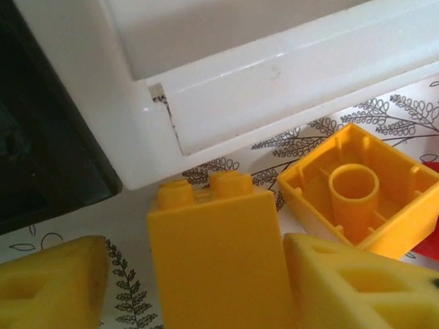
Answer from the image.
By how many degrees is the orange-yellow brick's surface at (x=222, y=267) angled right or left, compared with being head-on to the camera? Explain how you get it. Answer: Normal (right, down, forward): [0.18, 0.05, -0.98]
Result: 11 deg right
